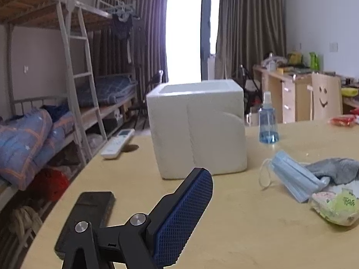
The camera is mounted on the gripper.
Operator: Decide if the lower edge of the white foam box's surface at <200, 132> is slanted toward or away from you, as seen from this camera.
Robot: Away from me.
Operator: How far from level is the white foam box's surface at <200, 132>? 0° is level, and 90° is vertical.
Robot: 89 degrees.
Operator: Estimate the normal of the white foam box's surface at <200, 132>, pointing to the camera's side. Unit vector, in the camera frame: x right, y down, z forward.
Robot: x=-0.06, y=0.34, z=-0.94
